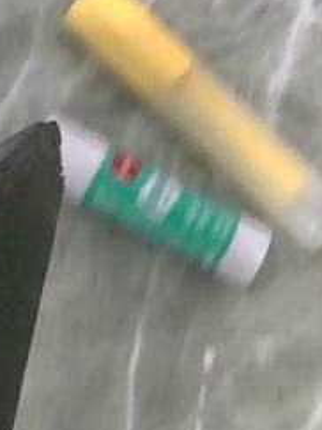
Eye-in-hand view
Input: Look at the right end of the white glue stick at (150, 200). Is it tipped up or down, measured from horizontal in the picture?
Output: down
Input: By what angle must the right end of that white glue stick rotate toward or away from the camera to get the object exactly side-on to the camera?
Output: turn it 2° toward the camera
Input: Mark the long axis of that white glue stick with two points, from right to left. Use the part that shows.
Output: (260, 267) and (40, 133)
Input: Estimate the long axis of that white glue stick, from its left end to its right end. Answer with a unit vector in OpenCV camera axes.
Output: [0.86, 0.51, 0.05]
